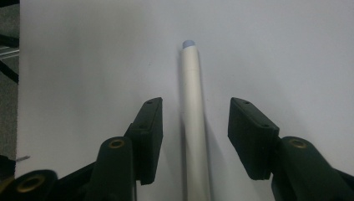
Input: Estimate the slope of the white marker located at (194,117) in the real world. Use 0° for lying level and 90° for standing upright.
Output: 0°.
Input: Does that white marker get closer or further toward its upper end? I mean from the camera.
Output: Further.
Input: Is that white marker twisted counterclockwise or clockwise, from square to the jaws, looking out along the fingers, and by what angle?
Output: Counterclockwise by 2°.
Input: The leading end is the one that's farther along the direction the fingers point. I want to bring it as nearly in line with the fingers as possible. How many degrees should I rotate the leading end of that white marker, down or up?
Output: Turn it down by 49°.
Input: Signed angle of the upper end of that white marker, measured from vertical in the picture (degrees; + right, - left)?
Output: -4
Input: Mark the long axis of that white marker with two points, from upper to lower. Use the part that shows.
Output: (189,40) and (199,200)
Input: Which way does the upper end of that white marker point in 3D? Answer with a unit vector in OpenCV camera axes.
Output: [-0.02, -0.92, 0.39]
